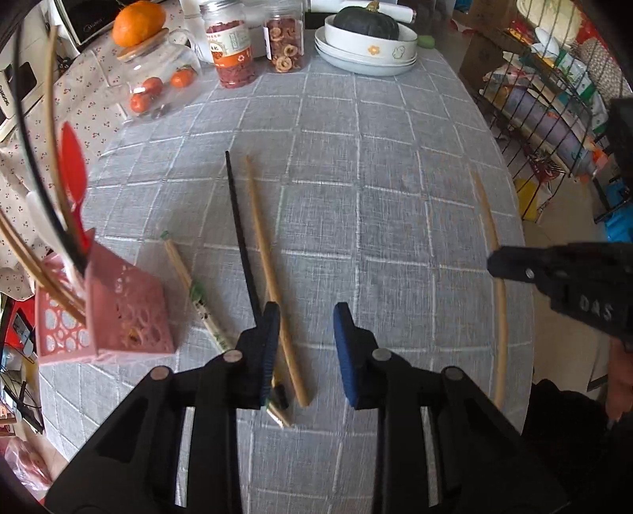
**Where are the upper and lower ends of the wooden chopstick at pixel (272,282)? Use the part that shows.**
(246,156) and (305,407)

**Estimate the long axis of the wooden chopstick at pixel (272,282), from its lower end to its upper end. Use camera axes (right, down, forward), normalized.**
x=-0.27, y=-0.92, z=0.29

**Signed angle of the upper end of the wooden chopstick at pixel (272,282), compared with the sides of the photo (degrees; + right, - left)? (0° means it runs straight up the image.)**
-13

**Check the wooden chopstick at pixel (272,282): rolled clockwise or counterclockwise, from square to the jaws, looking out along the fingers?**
Counterclockwise

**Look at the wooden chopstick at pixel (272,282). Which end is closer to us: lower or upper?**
Lower

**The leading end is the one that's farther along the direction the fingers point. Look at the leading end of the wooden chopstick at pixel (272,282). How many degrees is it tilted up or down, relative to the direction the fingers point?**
54 degrees up

